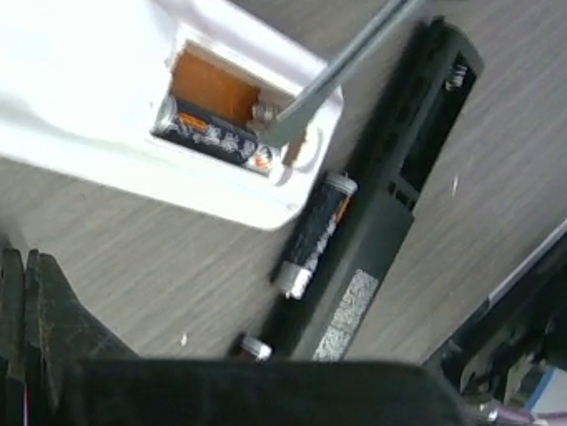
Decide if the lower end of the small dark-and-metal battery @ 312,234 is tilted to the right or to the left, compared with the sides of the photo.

To the left.

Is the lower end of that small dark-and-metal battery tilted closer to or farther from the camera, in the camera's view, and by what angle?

3° closer to the camera.

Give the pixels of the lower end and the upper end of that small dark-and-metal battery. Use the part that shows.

283,294 and 341,174

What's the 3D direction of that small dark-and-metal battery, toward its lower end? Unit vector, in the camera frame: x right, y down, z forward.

x=-0.42, y=0.91, z=-0.07

